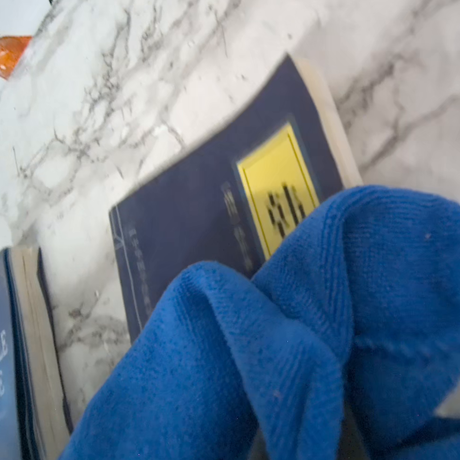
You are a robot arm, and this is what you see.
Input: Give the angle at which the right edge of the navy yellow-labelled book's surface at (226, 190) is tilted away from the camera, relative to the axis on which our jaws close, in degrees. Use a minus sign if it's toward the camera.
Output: -31
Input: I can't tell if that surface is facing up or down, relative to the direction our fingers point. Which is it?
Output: up
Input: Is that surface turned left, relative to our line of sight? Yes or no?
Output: yes
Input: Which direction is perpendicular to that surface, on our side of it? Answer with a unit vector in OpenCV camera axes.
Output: x=-0.69, y=-0.02, z=-0.73
